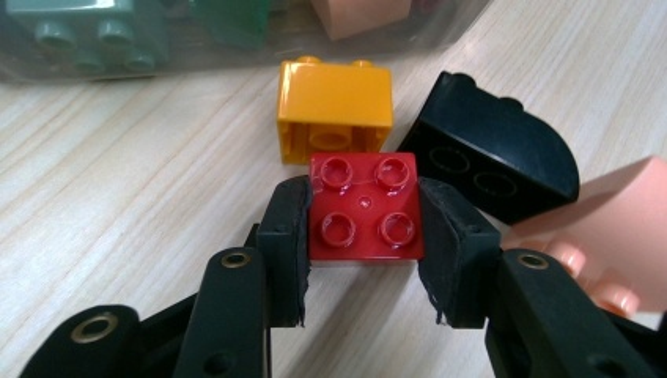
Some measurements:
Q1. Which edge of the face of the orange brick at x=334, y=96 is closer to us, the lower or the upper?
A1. Lower

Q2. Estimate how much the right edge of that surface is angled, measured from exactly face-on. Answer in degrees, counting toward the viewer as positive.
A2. -5

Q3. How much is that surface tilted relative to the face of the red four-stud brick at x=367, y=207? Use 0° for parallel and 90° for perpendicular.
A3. 2°

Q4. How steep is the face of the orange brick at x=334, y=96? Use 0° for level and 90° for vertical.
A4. 2°

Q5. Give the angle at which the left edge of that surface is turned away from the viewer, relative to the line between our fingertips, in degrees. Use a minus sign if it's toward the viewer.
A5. -4

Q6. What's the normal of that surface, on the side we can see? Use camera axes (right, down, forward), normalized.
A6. x=0.08, y=-0.26, z=-0.96

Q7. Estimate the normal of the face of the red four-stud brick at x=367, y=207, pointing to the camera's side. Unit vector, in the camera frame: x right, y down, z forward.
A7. x=0.04, y=-0.26, z=-0.97

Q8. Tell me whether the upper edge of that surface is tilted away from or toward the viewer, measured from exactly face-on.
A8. Away

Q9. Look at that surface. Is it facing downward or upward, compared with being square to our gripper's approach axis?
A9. Up

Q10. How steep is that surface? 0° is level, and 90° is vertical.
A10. 4°

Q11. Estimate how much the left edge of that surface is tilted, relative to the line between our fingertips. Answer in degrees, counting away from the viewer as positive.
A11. -2

